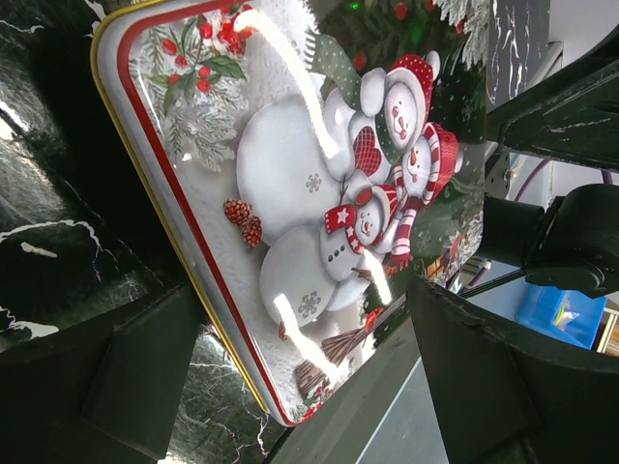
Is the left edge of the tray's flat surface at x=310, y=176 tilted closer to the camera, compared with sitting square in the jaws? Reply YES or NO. YES
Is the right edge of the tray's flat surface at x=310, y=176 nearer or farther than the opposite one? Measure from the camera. farther
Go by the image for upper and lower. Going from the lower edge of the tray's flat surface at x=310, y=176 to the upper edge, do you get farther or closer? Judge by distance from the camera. closer
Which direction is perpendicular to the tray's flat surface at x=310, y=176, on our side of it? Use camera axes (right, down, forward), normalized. [0.62, 0.25, -0.74]
